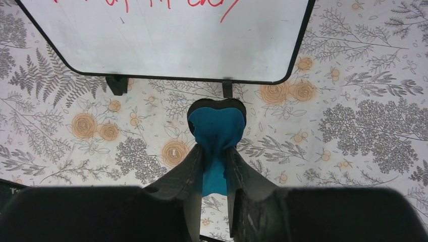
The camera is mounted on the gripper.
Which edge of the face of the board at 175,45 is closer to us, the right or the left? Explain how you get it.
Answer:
Normal (right, down, forward): (-0.11, 0.82, -0.57)
Result: The right edge
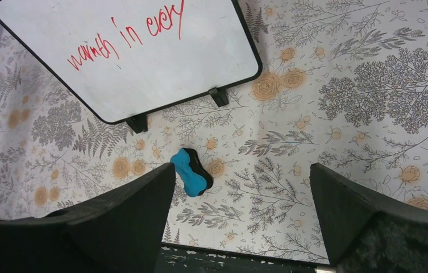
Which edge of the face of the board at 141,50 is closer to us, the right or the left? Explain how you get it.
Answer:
Normal (right, down, forward): (-0.18, 0.69, -0.70)
Result: The right edge
